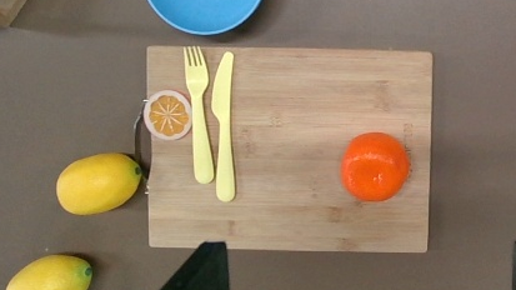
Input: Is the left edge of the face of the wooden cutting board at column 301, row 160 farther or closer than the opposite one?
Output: farther
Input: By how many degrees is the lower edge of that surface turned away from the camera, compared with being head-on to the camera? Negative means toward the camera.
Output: 14
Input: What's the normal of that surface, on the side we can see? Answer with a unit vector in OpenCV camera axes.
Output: [-0.26, 0.20, -0.94]
